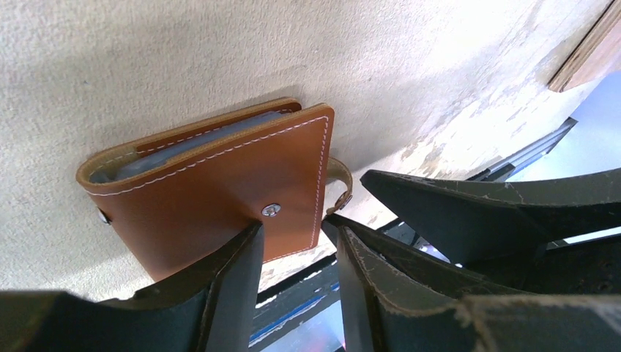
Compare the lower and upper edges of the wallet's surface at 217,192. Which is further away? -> Lower.
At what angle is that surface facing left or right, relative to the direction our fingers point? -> 30 deg right.
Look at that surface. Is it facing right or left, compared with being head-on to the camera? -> Right.
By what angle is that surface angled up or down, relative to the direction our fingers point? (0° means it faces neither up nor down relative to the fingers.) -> 3 deg down.
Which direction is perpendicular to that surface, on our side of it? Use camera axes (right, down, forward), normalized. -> x=0.49, y=0.67, z=-0.55
